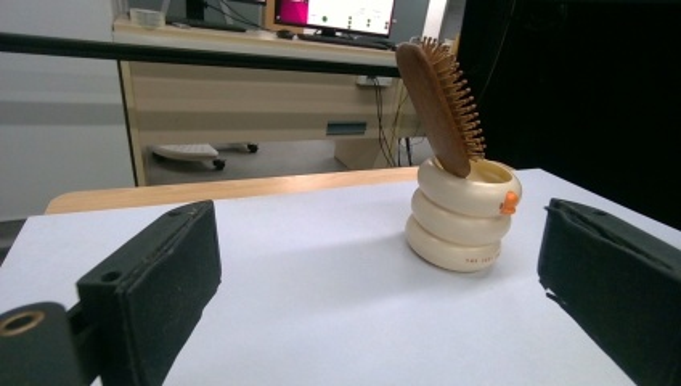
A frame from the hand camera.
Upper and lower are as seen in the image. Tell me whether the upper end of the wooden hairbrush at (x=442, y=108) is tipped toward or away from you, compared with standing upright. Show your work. Ends: upper (x=414, y=37); lower (x=468, y=176)
Axis, lower to upper (right, down, forward): x=-0.45, y=-0.82, z=-0.36
Up: x=0.13, y=-0.90, z=-0.43
Result: toward
